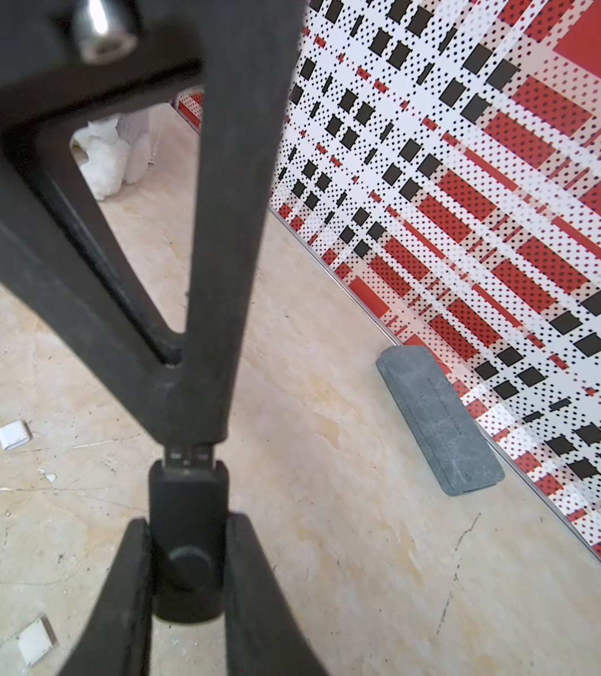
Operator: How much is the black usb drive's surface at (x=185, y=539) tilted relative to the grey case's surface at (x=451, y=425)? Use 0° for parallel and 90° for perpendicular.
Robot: 50 degrees
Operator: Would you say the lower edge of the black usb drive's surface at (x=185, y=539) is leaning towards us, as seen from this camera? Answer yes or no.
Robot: no
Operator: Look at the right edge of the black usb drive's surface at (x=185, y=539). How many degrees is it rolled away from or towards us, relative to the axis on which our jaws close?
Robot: 1 degree away
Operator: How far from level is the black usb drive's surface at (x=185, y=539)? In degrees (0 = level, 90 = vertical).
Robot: 52 degrees
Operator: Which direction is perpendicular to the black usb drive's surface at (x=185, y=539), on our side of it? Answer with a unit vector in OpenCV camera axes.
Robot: [0.29, 0.22, -0.93]
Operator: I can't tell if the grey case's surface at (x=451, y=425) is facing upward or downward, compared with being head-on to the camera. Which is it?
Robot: up
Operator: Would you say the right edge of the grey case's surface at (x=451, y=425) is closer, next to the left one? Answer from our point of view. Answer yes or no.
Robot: no
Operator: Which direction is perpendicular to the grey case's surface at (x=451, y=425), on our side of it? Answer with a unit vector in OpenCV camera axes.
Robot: [0.44, -0.57, -0.69]
